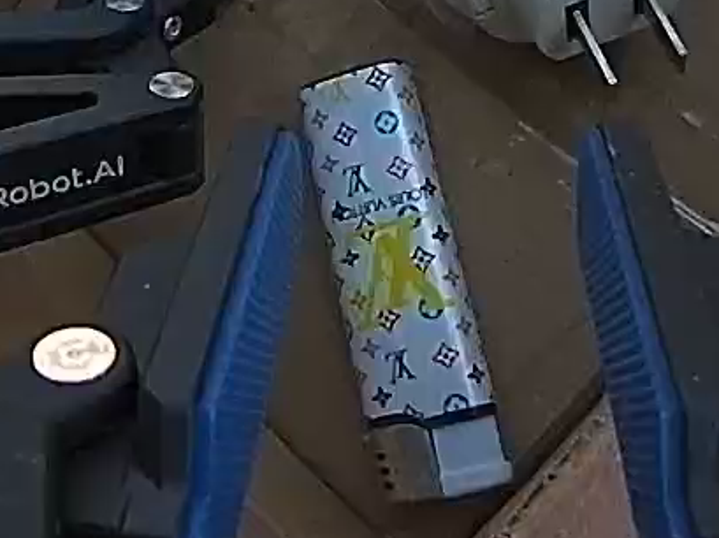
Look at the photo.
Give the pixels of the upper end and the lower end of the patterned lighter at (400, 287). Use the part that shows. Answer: (356, 67) and (447, 504)
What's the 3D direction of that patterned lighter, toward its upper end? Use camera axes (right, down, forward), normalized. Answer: [-0.18, -0.97, 0.14]
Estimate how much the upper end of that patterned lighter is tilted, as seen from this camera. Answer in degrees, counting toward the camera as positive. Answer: -7
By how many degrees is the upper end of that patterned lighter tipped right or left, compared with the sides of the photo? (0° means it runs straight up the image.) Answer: Left by 12°.
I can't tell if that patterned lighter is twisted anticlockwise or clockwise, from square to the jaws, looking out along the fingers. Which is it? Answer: Anticlockwise.
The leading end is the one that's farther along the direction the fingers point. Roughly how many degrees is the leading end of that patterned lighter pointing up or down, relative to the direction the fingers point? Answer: Up by 47°.
